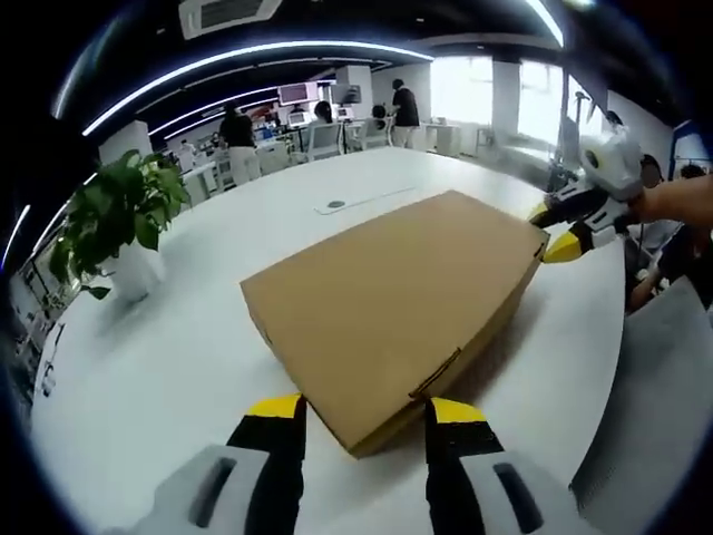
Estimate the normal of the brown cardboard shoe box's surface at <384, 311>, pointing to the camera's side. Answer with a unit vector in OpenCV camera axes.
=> x=-0.06, y=-0.77, z=-0.63
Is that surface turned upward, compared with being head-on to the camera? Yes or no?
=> yes
